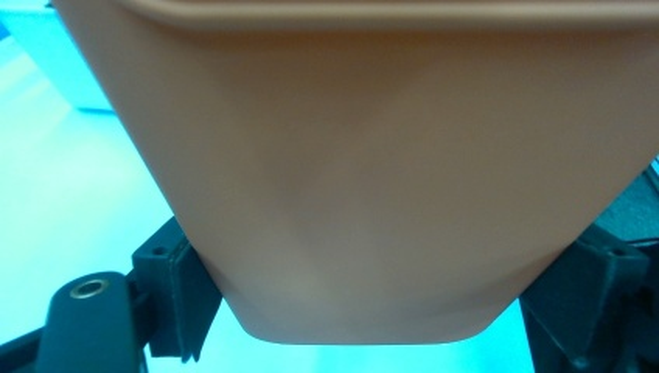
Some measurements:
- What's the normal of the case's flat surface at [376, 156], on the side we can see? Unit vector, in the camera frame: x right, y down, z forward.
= x=-0.01, y=0.74, z=-0.68
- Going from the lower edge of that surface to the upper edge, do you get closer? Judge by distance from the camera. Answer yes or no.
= Yes
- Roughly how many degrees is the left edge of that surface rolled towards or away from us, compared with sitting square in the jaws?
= 0°
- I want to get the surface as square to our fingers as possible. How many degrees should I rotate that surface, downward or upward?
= Turn it 30° up
